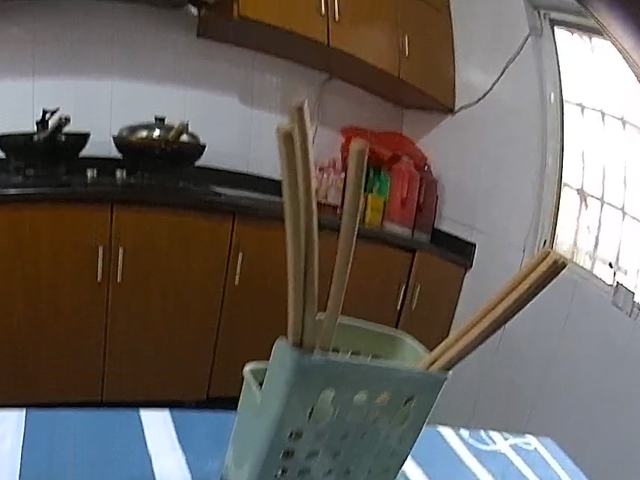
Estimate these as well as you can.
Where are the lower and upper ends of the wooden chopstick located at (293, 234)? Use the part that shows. (294, 345) and (284, 124)
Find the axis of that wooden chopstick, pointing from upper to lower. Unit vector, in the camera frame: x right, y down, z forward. x=-0.05, y=0.87, z=0.49
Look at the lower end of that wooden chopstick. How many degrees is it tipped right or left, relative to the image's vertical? 3 degrees right
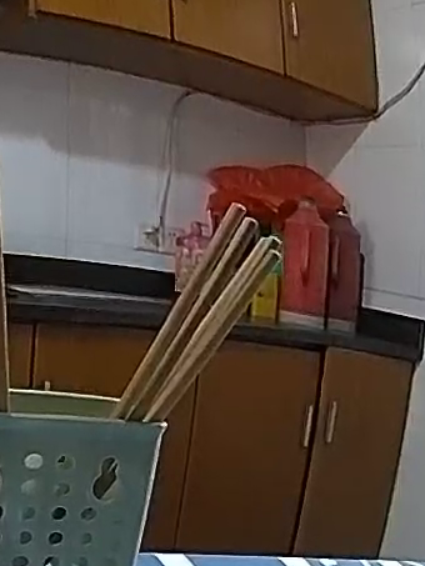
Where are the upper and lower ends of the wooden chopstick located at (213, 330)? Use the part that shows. (276, 238) and (147, 423)
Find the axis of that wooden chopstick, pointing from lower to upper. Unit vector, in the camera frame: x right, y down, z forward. x=0.57, y=-0.81, z=-0.16
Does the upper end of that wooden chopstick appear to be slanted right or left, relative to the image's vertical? Right
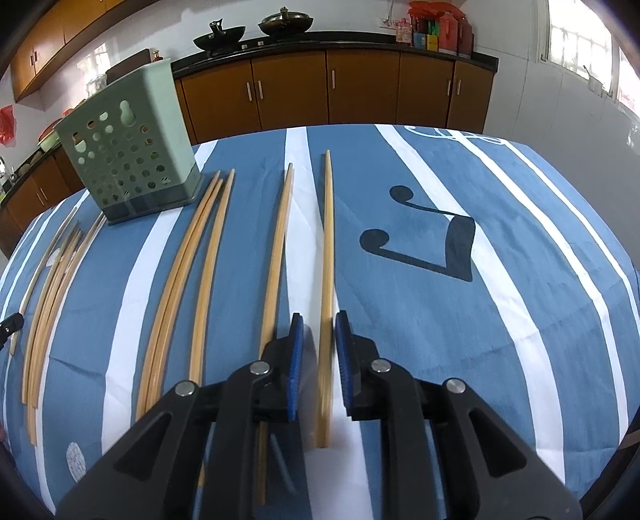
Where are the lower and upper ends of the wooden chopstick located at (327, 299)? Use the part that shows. (322, 447) and (329, 150)
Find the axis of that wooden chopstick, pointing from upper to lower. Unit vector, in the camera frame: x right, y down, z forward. x=-0.03, y=0.77, z=-0.64
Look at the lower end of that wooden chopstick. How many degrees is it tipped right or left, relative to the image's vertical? 1 degree left
